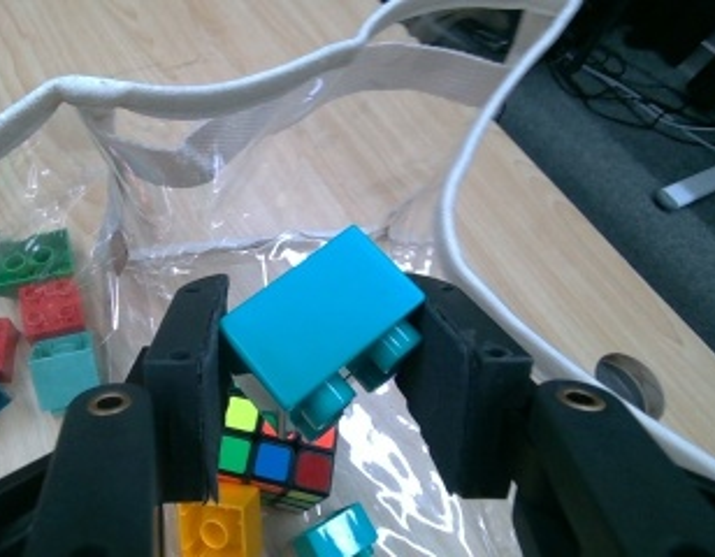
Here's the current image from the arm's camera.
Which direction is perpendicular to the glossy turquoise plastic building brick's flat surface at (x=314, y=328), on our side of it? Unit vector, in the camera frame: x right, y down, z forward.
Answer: (0.16, -0.38, -0.91)
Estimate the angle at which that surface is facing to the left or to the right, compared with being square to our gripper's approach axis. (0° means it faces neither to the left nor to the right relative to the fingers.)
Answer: 0 degrees.
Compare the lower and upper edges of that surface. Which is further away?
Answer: The upper edge.
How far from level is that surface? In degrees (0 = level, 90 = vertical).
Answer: 11 degrees.
